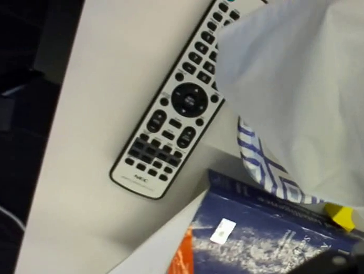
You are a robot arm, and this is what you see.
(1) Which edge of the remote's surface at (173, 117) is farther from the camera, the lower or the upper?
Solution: The lower edge
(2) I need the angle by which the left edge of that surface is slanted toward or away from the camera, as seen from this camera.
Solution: Away from the camera by 2°
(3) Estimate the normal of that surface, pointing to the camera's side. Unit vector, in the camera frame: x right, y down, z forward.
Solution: x=-0.01, y=0.30, z=-0.96
